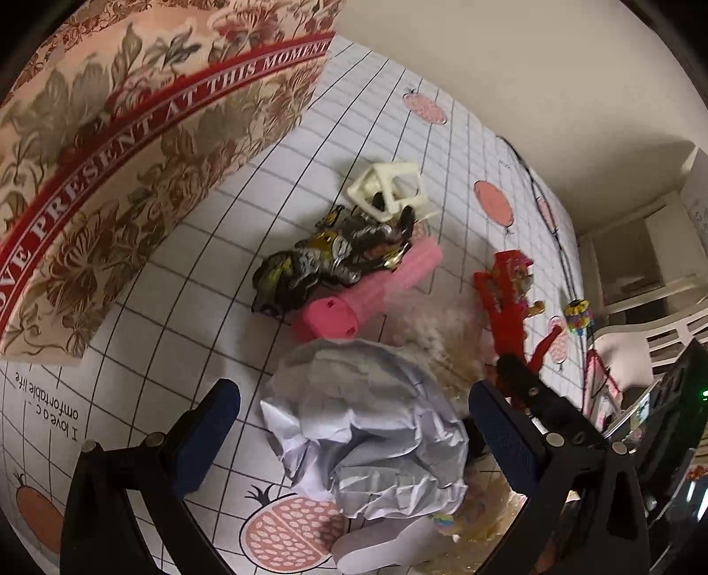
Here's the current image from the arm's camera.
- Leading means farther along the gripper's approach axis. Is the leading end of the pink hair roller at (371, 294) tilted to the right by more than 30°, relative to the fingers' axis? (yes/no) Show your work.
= Ends: right (440, 248); left (301, 340)
Axis, left to right (right, down, forward): x=0.72, y=-0.44, z=0.54
Fingers: x=-0.02, y=-0.21, z=0.98
Result: yes
